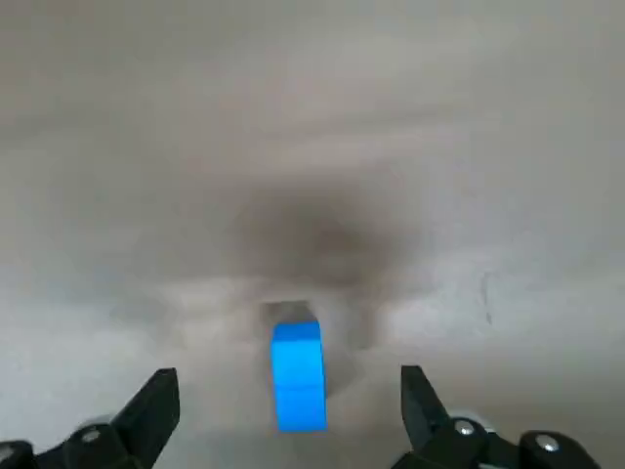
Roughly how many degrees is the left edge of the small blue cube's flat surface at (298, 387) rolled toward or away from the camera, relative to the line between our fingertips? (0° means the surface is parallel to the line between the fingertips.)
away by 1 degree
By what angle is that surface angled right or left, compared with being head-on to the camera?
left by 3 degrees
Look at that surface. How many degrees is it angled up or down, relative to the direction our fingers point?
up by 3 degrees
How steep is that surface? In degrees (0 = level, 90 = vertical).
5 degrees
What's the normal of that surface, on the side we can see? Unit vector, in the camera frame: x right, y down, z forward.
[-0.02, 0.06, -1.00]
